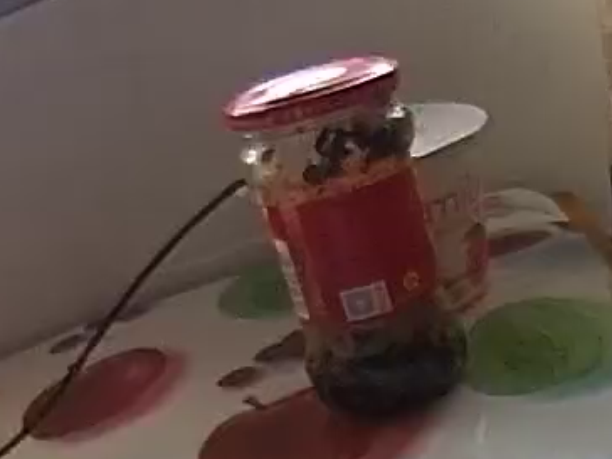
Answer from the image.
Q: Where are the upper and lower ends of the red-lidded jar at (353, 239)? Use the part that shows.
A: (306, 67) and (400, 411)
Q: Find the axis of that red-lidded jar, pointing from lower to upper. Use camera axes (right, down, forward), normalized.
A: [-0.27, -0.92, -0.27]
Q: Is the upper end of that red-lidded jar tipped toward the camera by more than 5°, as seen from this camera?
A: Yes.
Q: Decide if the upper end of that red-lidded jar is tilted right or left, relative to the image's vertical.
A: Left.
